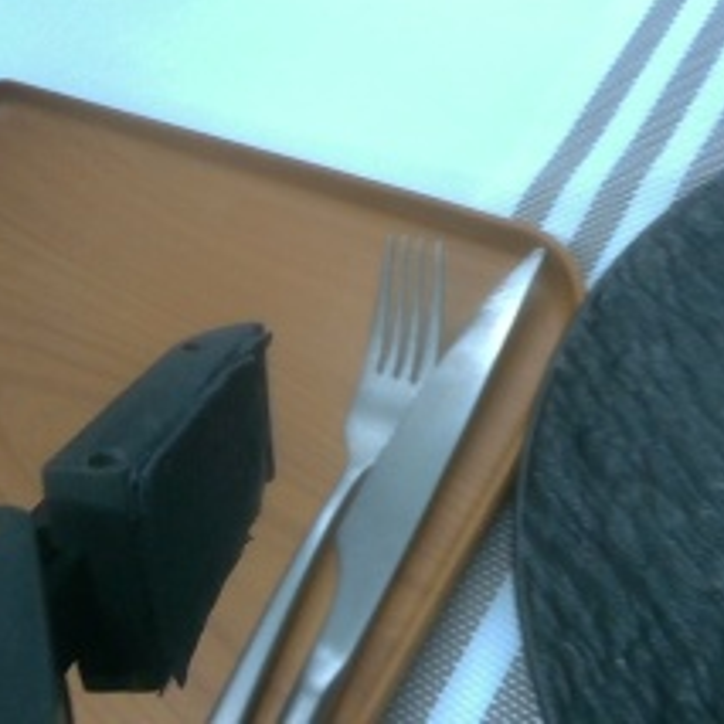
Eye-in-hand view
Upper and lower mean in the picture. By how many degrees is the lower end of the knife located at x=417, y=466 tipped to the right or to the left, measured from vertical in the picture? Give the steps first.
Ends: lower x=288, y=721; upper x=529, y=243
Result: To the left by 27°
